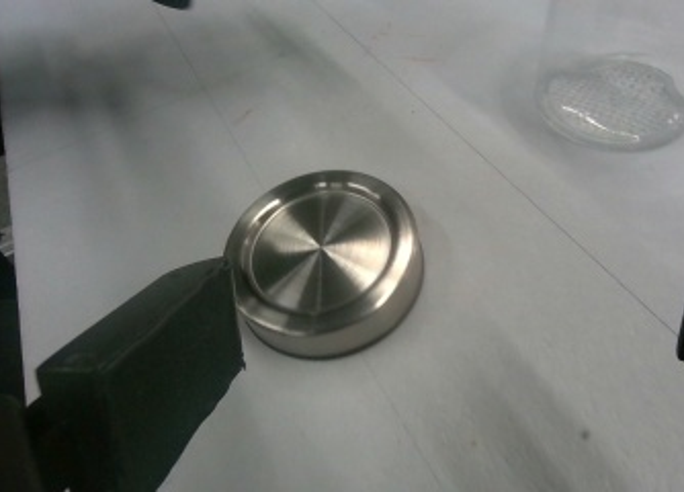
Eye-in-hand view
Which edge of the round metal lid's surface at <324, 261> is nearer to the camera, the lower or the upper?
Lower.
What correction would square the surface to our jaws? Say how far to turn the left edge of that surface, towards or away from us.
Turn it 6 degrees towards us.
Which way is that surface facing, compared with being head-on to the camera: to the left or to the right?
Left.
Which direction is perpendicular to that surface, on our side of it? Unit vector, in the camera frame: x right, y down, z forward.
x=-0.24, y=-0.55, z=-0.80
